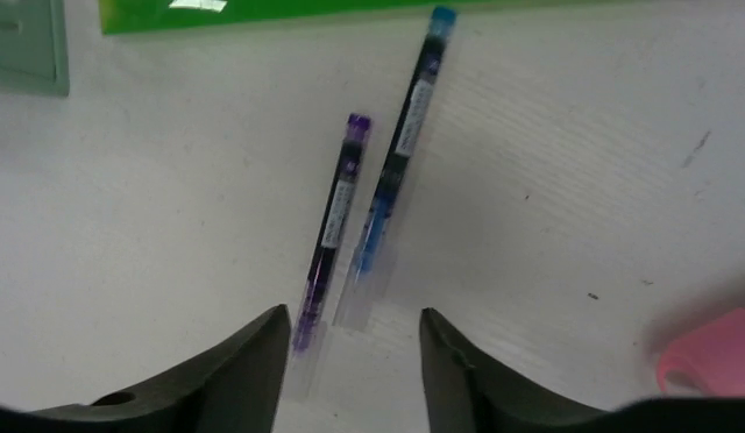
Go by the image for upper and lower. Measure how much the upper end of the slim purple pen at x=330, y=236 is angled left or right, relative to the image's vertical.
right by 14°
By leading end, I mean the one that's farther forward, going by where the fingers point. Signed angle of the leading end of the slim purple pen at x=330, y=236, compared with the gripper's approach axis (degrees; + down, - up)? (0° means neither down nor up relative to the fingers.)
-57
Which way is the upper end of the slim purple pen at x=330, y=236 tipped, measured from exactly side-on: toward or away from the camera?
toward the camera
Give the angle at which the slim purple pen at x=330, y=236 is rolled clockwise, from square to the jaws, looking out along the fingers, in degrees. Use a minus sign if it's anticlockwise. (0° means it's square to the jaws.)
17
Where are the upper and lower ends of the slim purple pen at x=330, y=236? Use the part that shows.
x=361, y=115 and x=301, y=354
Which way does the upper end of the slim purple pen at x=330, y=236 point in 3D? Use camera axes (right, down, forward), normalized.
(0.26, -0.95, -0.19)
